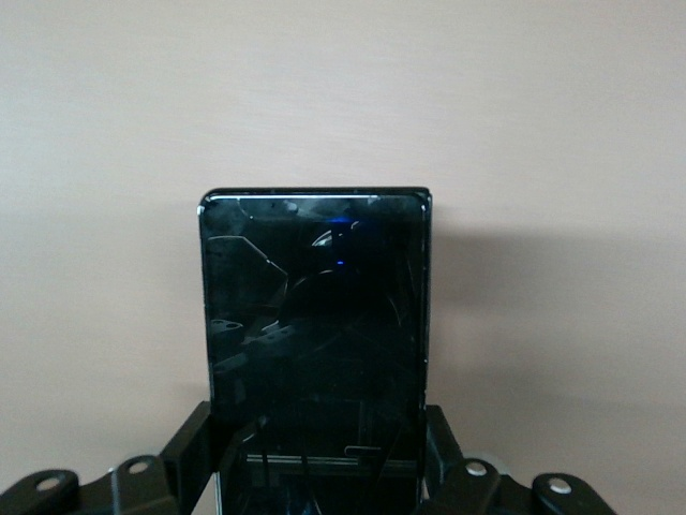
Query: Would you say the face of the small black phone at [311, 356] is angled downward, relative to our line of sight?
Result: yes
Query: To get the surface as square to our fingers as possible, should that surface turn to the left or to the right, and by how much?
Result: turn it to the right by 3 degrees
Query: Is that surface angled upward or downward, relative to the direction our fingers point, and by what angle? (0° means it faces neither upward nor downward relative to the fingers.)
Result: downward by 4 degrees
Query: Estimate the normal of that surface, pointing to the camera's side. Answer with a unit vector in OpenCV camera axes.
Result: x=-0.05, y=0.15, z=-0.99
